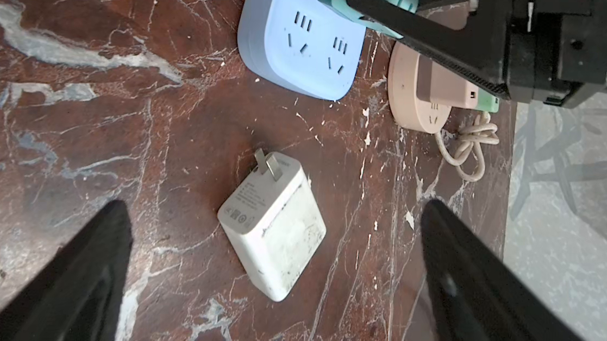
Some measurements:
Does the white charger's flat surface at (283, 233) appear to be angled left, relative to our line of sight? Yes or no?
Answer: no
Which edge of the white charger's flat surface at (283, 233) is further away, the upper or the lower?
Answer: the lower edge
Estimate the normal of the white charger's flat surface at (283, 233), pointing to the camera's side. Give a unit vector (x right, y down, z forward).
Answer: (0.74, 0.28, -0.62)
